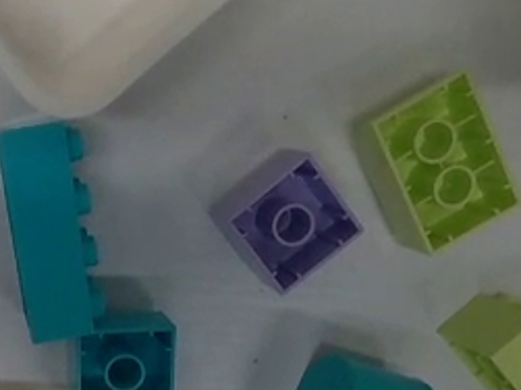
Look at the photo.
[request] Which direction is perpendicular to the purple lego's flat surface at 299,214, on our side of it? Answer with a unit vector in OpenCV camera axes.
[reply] x=0.20, y=0.16, z=-0.97
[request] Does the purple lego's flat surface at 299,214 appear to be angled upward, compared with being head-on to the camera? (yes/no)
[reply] no
